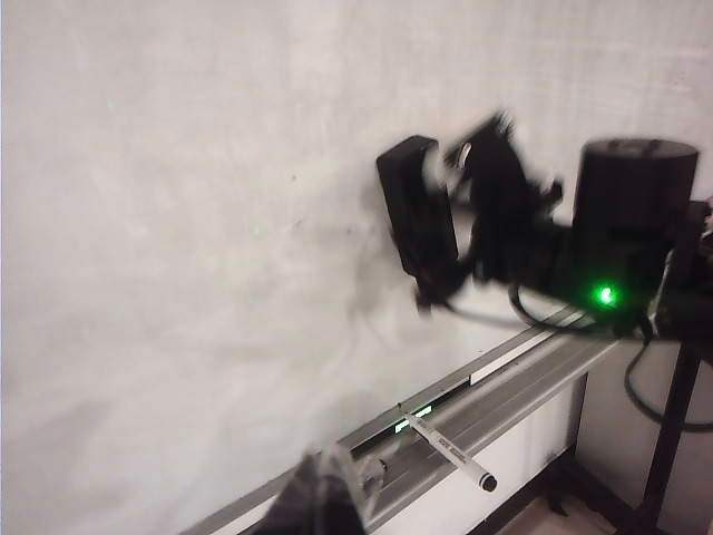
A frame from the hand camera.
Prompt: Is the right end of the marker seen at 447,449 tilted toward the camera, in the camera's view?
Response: Yep.

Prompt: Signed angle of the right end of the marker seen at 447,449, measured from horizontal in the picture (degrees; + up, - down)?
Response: -39

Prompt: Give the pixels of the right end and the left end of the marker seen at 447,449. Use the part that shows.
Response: 495,488 and 403,413

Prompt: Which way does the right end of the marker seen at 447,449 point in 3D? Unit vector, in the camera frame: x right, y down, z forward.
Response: [0.56, 0.29, -0.78]

